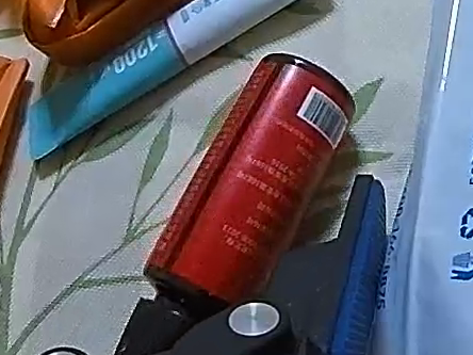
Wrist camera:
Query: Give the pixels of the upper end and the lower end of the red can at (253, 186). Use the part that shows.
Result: (321, 69) and (187, 304)
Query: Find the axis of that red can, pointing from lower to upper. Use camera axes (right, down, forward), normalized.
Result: [0.50, -0.83, 0.26]
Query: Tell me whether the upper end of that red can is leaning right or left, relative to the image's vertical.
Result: Right
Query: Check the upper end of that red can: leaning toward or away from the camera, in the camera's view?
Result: Away
